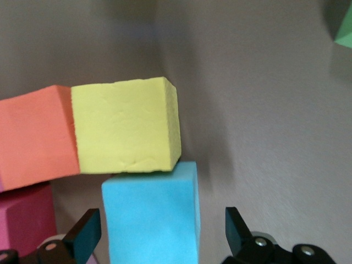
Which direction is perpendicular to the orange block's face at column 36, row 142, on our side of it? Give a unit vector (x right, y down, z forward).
x=-0.11, y=0.09, z=-0.99
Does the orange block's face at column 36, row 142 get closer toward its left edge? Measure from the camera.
Nope.
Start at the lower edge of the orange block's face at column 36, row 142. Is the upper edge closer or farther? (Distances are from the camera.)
Closer.
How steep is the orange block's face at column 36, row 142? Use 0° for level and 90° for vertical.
2 degrees.
